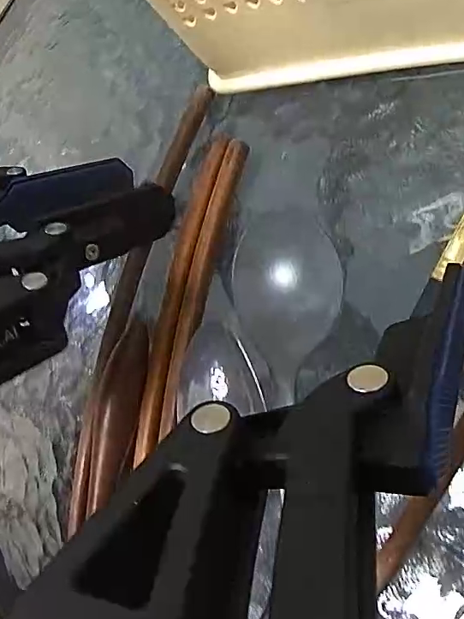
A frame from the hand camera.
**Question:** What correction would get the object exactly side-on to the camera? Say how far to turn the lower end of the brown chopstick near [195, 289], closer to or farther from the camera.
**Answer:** turn it 8° farther from the camera

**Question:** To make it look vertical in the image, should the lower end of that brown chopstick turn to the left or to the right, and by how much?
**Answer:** turn it 15° right

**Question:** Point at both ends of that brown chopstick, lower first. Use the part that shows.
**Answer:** [163, 439] and [243, 143]

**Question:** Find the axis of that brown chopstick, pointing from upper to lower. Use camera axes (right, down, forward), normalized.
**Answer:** (-0.28, 0.95, -0.12)

